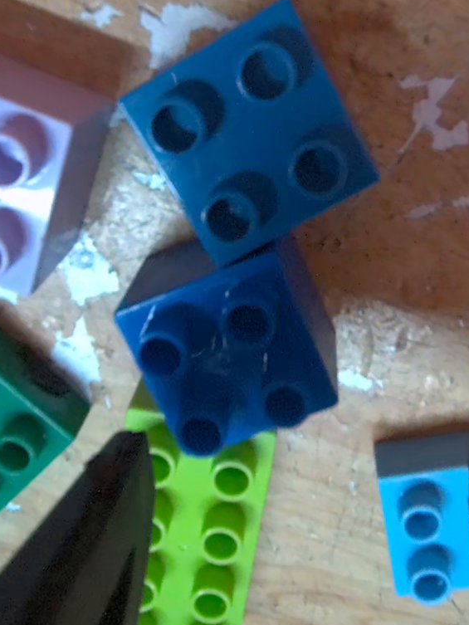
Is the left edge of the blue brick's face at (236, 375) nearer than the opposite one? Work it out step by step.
Normal (right, down, forward): [-0.26, 0.41, -0.87]
Result: nope
